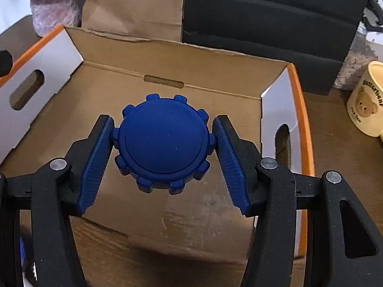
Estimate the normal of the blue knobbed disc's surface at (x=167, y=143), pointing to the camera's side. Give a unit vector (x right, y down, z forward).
(0.12, -0.29, -0.95)
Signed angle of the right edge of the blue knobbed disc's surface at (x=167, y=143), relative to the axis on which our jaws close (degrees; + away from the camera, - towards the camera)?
1
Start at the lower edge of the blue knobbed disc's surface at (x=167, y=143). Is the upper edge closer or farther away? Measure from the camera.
farther away
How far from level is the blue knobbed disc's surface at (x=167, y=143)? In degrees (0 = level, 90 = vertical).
15°
